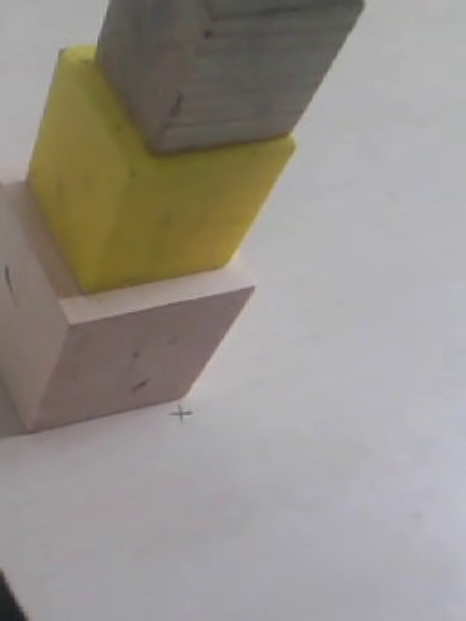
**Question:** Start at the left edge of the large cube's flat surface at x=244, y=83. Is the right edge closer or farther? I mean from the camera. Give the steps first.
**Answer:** Normal (right, down, forward): [0.44, 0.78, -0.44]
Result: Farther

